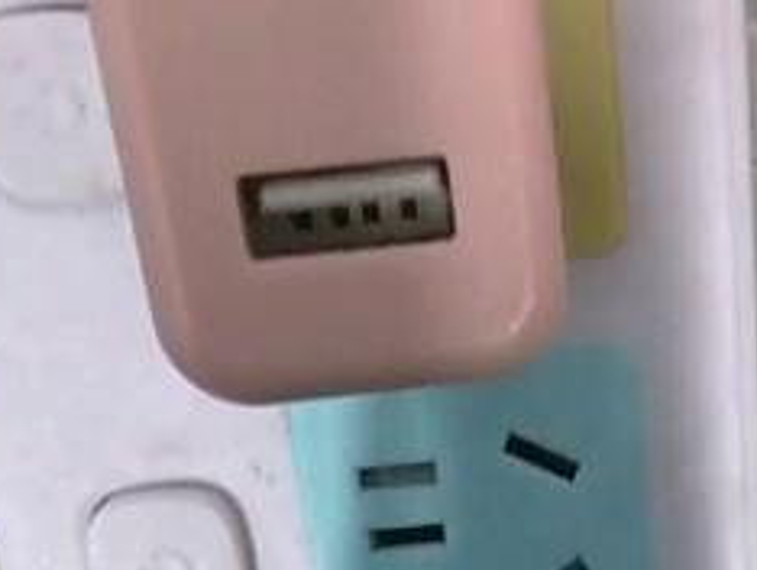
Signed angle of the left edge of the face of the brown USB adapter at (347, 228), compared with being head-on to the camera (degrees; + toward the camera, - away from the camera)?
-3
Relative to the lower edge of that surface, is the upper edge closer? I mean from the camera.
yes
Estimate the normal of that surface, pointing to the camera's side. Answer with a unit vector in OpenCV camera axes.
[-0.03, 0.19, -0.98]
